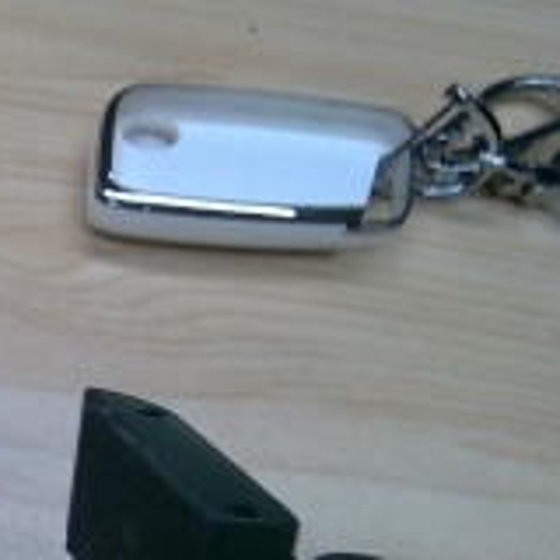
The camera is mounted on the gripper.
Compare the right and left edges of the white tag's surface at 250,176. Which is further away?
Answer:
the right edge
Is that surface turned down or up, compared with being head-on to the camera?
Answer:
up
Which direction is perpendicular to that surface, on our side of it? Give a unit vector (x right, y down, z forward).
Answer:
[0.36, -0.59, -0.72]
